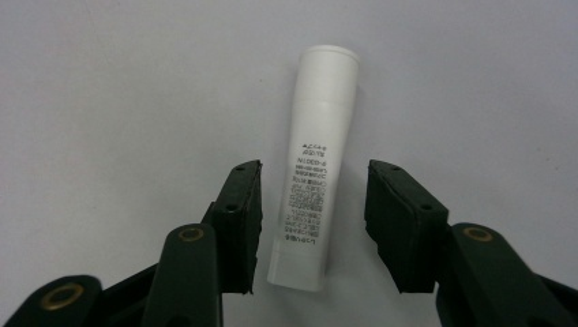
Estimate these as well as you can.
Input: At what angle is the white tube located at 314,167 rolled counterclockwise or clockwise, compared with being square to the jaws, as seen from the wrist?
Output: Clockwise by 10°
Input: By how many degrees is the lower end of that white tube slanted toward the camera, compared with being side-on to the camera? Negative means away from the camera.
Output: 3
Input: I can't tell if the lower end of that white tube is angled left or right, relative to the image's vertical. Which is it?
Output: Left
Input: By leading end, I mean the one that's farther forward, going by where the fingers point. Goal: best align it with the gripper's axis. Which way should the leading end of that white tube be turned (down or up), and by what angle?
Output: Turn it down by 70°
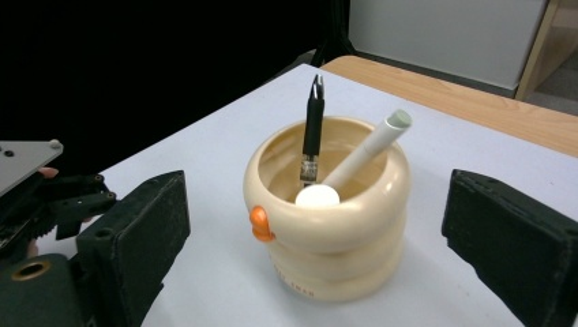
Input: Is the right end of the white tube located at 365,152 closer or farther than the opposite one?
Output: Closer
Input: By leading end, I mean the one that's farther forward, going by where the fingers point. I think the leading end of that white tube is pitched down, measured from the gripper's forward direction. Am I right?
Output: Yes
